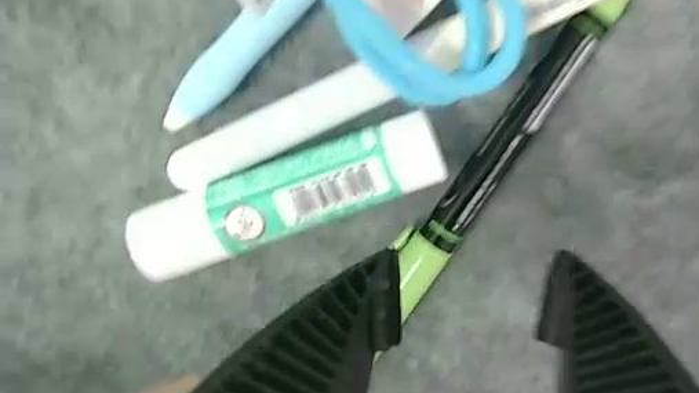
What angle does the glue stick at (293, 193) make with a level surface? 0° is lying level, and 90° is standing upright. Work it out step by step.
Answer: Ends: left (130, 255); right (435, 138)
Axis, right to left (right, down, forward): (-0.91, 0.35, 0.24)
Up: (-0.11, 0.30, -0.95)
Result: 1 deg
